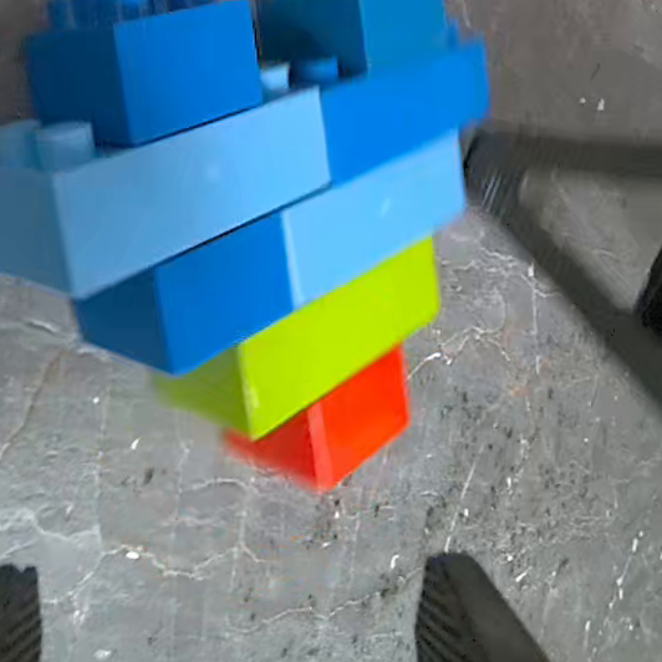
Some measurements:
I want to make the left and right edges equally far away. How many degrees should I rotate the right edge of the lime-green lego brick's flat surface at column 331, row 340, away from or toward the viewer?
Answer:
turn it 52 degrees toward the viewer
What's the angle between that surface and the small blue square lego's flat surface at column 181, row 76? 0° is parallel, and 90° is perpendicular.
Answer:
9 degrees
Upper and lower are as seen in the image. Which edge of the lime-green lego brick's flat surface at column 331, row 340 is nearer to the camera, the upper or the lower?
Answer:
the upper edge
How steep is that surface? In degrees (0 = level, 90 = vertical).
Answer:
7 degrees
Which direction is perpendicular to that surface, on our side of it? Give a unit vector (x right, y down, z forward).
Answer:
x=0.75, y=0.27, z=-0.60
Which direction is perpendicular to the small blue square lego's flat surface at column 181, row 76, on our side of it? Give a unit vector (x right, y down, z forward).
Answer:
x=0.70, y=0.16, z=-0.69
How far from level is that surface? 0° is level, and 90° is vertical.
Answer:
5 degrees
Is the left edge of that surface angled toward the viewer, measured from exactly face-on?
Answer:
yep
